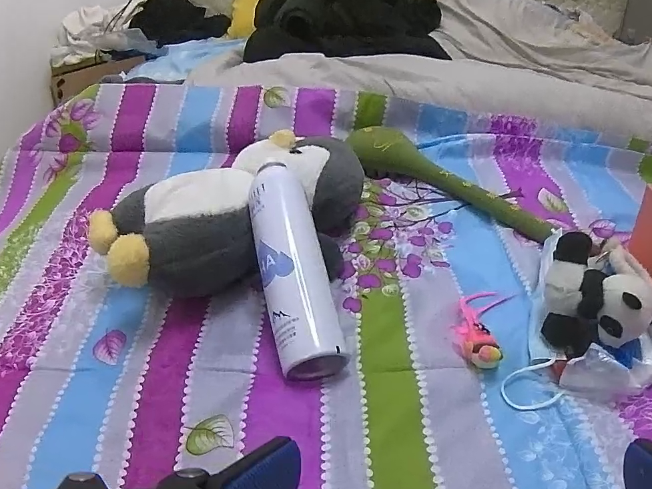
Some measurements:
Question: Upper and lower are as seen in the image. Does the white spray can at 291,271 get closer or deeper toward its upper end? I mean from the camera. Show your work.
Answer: Ends: upper 270,162; lower 318,379
Axis, lower to upper (right, down, forward): x=-0.22, y=-0.81, z=0.54
Result: deeper

